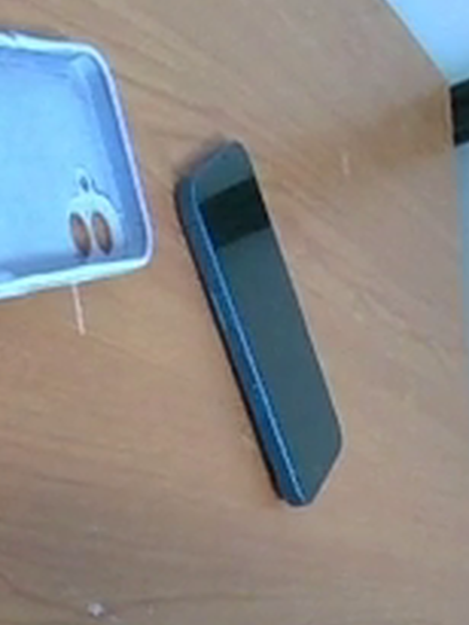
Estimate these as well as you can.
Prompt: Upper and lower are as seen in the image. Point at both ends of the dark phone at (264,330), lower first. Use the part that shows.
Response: (325,498) and (200,154)

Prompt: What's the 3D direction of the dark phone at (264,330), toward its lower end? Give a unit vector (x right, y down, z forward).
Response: (0.37, 0.90, 0.25)

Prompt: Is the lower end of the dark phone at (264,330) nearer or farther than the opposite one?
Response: Farther

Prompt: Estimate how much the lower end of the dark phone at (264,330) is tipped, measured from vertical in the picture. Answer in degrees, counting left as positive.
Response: -20

